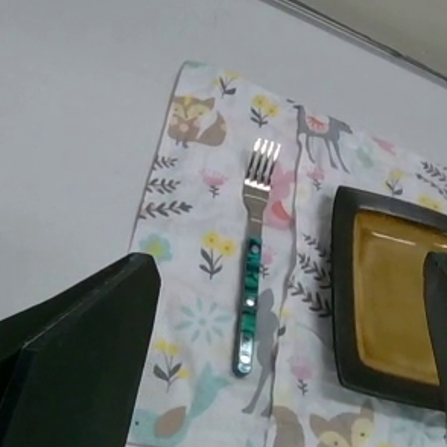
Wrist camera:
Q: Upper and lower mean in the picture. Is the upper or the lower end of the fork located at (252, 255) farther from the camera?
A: The upper end.
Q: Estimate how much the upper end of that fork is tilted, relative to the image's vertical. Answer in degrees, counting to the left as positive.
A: -4
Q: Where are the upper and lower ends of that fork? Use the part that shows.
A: (260, 139) and (243, 376)
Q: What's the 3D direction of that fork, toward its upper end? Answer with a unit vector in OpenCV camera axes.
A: x=0.09, y=-0.81, z=0.57
